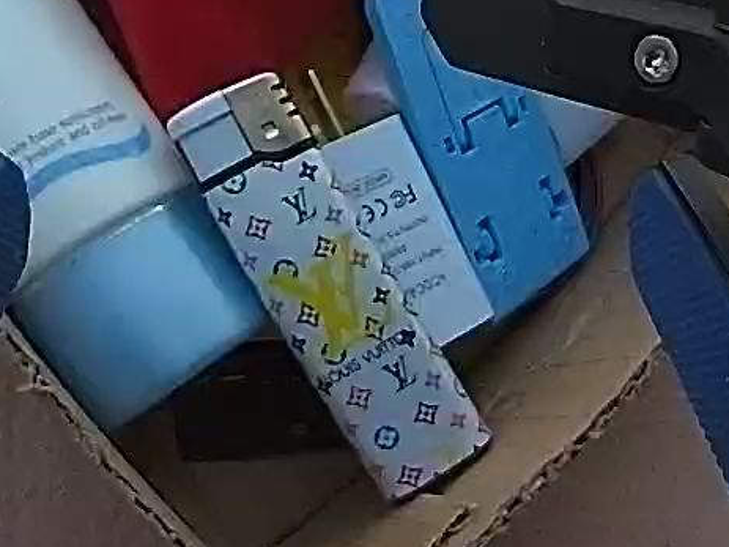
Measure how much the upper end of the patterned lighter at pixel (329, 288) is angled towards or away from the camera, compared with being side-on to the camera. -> 5° towards the camera
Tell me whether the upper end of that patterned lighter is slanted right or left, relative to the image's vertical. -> left
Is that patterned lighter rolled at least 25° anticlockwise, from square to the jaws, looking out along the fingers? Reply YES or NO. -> YES
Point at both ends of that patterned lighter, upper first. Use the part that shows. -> (221, 91) and (442, 481)
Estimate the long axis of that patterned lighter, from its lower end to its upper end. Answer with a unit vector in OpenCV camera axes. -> x=-0.48, y=-0.87, z=-0.08
